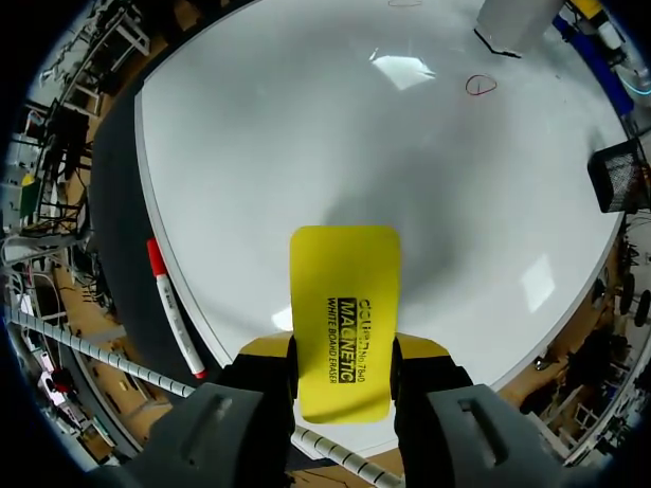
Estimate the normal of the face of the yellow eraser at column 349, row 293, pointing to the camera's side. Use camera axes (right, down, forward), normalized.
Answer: [-0.06, 0.06, -1.00]
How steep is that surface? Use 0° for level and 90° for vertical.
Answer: 5°.
